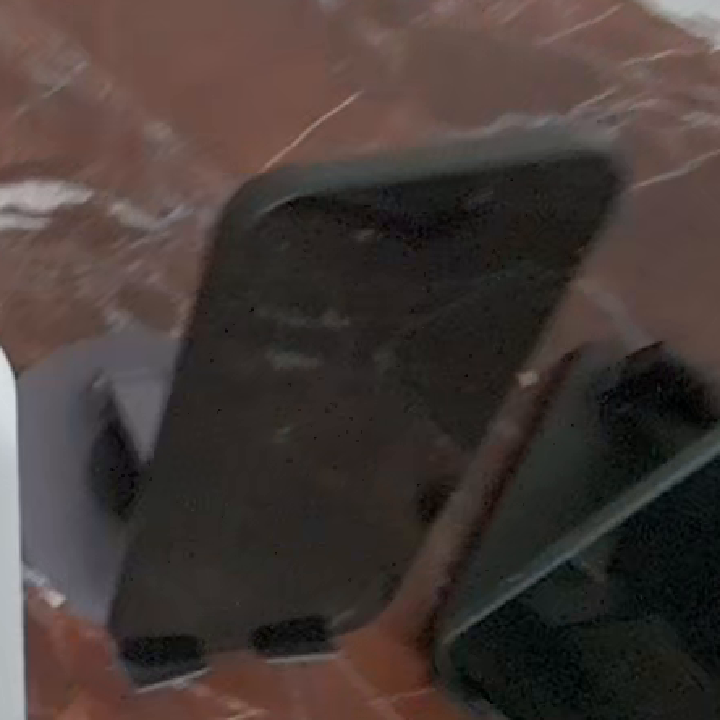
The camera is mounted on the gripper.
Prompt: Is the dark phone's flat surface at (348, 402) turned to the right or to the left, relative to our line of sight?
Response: right

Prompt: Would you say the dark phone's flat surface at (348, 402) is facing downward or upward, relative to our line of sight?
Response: down

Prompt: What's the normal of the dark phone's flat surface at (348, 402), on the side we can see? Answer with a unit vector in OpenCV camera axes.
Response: (0.43, 0.72, -0.54)

